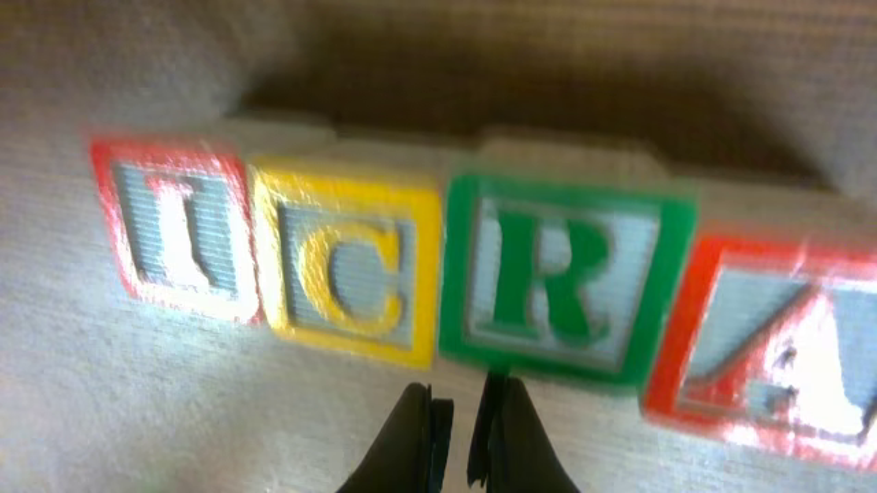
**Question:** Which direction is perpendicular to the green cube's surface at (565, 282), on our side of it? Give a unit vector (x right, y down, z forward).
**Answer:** [-0.24, 0.35, -0.91]

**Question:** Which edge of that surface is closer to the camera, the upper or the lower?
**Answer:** the upper edge

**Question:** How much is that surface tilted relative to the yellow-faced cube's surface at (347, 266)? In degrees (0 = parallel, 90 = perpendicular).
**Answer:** 3°

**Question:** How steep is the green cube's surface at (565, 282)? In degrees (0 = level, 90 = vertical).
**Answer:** 2°

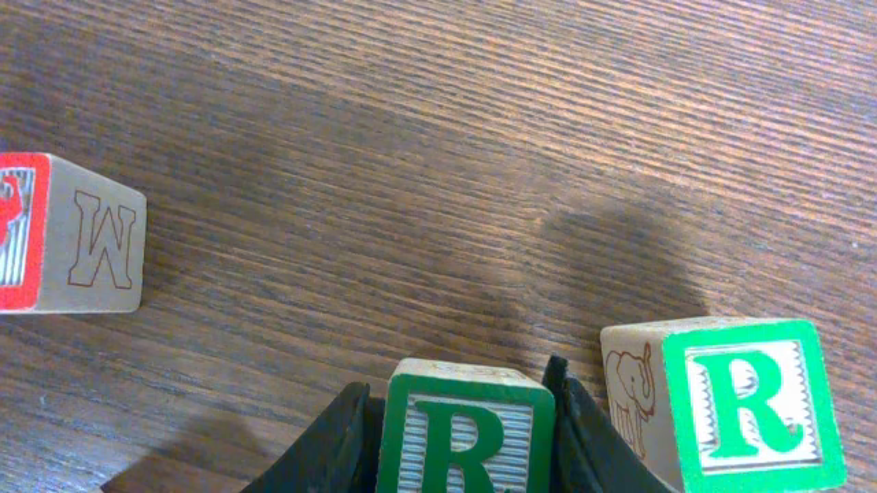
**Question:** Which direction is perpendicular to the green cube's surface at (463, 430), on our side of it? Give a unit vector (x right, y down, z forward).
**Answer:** [0.05, -0.11, -0.99]

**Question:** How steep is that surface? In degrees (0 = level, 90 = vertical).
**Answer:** 3°

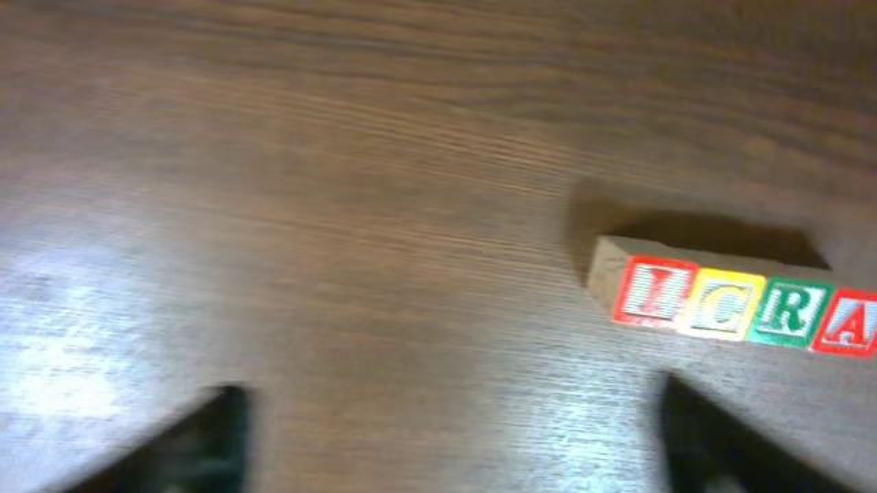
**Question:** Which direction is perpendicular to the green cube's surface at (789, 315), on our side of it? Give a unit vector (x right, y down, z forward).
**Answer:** [0.06, 0.28, -0.96]

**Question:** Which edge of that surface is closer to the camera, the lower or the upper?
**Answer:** the upper edge

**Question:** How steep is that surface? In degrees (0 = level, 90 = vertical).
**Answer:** 0°

